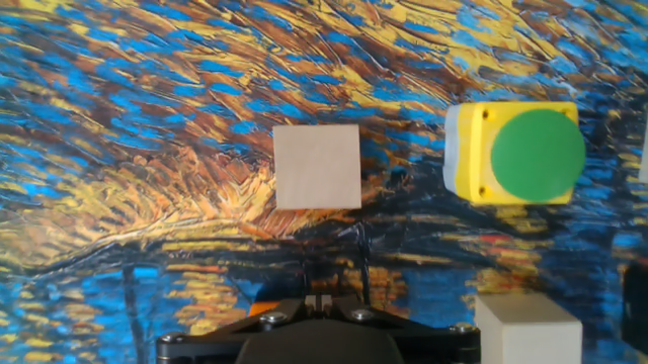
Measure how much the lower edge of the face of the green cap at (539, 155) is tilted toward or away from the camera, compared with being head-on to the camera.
away from the camera by 8 degrees
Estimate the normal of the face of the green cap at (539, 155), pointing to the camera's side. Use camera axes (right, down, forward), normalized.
x=0.02, y=0.18, z=-0.98
